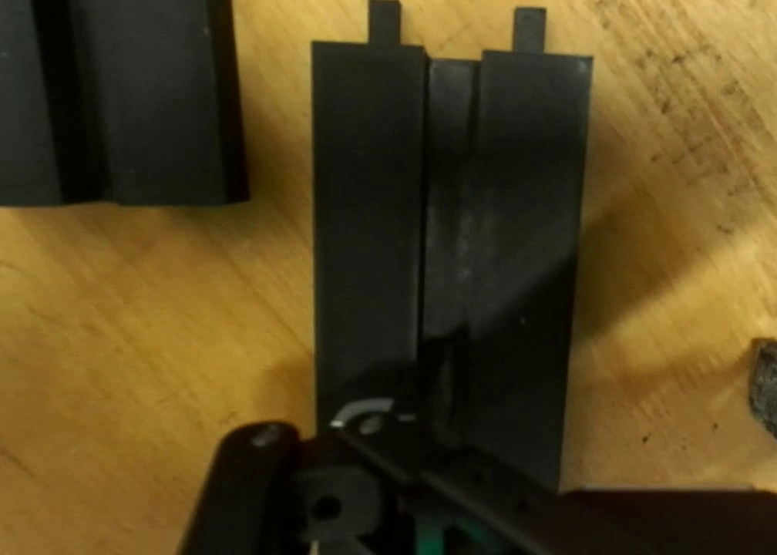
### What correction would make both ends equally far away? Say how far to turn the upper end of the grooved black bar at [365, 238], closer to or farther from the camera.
Turn it farther from the camera by 7 degrees.

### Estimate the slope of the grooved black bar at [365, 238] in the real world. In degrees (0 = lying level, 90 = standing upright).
1 degree.

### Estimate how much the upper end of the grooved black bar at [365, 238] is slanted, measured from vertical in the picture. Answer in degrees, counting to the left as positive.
-1

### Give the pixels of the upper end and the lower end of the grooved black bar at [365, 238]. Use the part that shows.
[370, 41] and [360, 427]

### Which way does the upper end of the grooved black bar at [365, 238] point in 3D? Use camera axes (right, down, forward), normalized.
x=0.03, y=-0.98, z=-0.18

